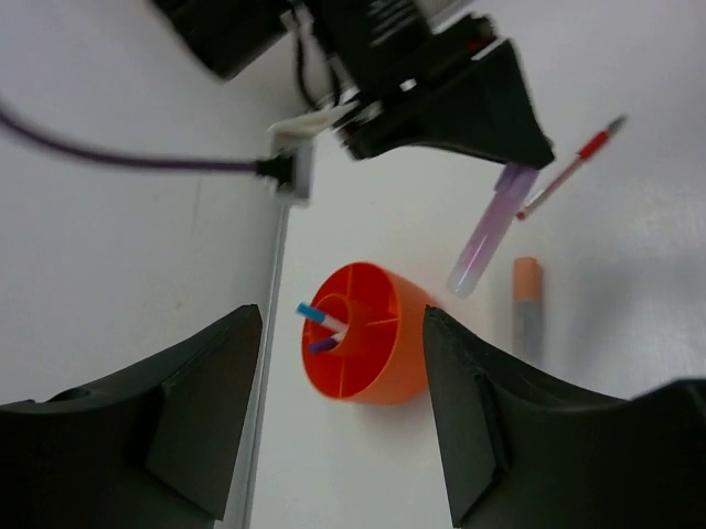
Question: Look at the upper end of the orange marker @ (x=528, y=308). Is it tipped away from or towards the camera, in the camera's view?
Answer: Away

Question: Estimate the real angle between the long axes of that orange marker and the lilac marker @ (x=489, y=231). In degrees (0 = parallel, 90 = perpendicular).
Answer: 29 degrees

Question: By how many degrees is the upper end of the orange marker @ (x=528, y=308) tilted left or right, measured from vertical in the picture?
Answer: 0 degrees

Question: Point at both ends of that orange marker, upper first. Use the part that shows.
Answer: (x=528, y=257) and (x=527, y=360)

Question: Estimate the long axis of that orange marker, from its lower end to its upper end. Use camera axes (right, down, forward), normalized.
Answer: (0.10, -0.97, 0.23)

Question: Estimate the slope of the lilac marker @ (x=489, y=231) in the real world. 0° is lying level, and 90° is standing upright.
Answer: 1 degree

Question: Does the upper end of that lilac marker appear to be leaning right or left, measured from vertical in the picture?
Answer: Right

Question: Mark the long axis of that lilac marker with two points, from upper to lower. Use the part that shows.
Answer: (x=525, y=164) and (x=455, y=294)

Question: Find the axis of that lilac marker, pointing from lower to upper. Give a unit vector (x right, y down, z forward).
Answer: (0.45, -0.89, -0.10)

